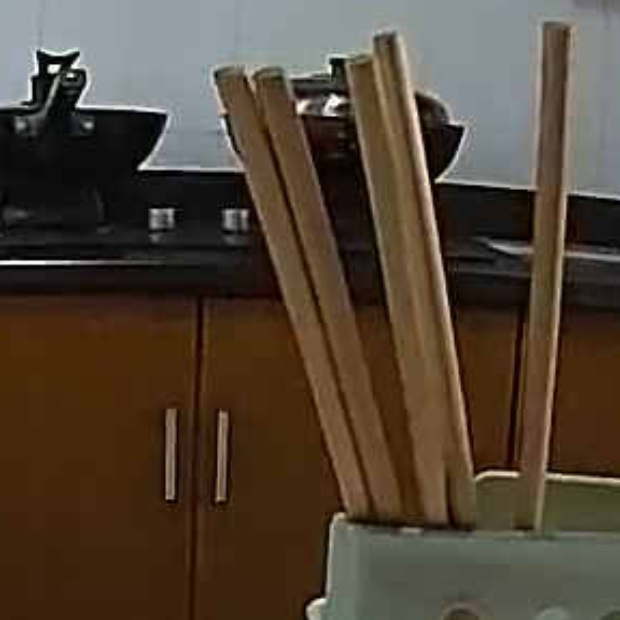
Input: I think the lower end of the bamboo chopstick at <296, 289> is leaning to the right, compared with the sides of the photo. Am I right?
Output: Yes.
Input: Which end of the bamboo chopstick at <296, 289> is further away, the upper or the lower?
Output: Lower.
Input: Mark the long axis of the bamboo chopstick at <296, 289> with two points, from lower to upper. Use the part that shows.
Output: <360, 517> and <228, 64>
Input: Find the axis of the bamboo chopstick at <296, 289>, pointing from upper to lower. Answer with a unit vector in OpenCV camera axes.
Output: x=0.24, y=0.86, z=0.46
